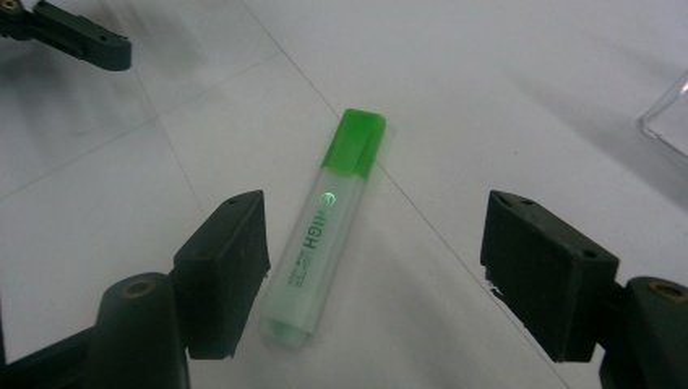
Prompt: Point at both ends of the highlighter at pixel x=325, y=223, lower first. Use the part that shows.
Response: x=279, y=342 and x=369, y=111

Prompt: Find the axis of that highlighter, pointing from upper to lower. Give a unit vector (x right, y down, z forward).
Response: (-0.32, 0.86, -0.40)

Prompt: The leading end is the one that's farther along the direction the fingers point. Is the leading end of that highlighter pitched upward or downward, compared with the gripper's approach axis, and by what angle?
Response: 47 degrees up

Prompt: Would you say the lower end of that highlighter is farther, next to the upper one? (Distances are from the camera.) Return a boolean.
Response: false

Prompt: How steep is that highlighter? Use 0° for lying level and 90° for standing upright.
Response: 0 degrees

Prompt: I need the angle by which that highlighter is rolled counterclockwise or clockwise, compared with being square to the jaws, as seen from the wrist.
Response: 25 degrees CW

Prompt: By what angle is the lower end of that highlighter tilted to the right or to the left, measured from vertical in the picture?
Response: 21 degrees left

